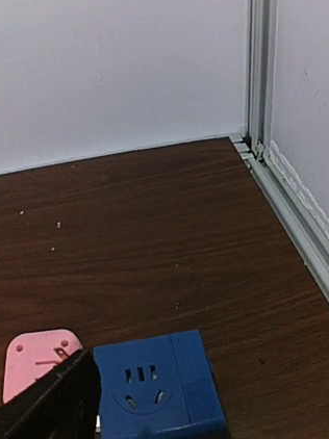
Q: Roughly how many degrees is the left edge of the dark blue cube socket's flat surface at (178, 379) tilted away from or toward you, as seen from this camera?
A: 8° away.
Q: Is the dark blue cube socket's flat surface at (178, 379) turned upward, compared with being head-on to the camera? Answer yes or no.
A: Yes.
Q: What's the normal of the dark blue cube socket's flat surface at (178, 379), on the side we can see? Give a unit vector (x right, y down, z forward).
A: x=-0.12, y=-0.76, z=-0.63
